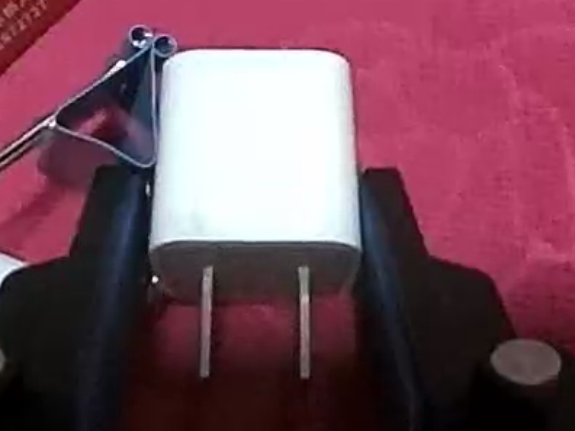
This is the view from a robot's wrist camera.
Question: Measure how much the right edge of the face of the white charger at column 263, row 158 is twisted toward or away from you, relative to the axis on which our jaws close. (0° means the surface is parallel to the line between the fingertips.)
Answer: toward me by 3°

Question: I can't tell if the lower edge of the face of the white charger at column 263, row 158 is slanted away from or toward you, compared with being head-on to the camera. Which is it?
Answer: toward me

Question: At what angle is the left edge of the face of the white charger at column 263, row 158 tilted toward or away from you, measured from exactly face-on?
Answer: away from me by 2°

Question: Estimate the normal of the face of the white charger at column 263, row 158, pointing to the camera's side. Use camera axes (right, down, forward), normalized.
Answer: x=-0.01, y=-0.45, z=-0.89

